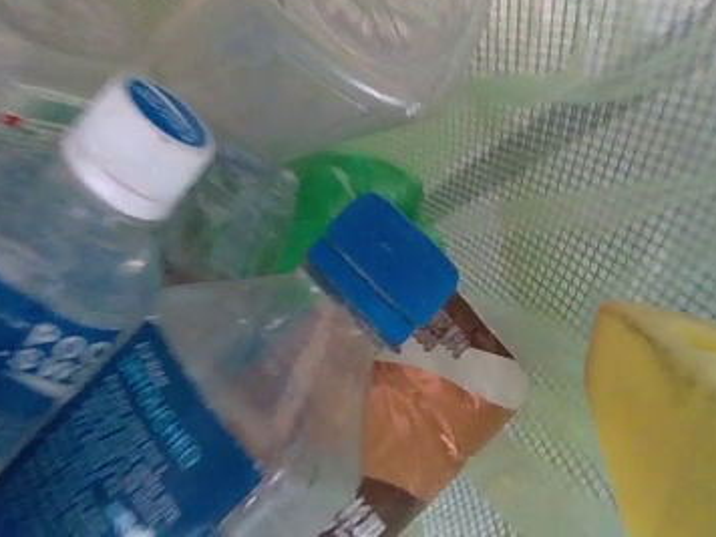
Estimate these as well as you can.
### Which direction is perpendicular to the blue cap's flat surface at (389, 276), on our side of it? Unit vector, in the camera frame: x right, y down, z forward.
(0.12, 0.08, -0.99)

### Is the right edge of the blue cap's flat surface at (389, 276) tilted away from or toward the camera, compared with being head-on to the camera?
away from the camera

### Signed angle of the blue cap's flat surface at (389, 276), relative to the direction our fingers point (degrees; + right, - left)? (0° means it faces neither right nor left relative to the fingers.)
2

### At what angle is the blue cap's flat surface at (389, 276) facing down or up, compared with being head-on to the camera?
5° down

